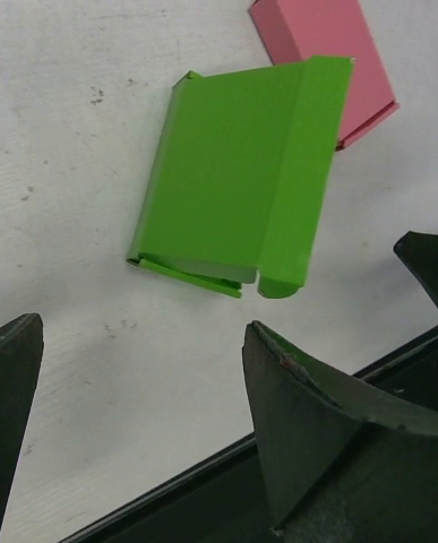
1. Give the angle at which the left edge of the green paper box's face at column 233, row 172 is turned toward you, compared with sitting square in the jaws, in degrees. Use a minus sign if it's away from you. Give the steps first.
Normal (right, down, forward): (-0.48, -0.26, -0.84)
Line between the fingertips: (0.99, 0.01, 0.13)
Result: -36
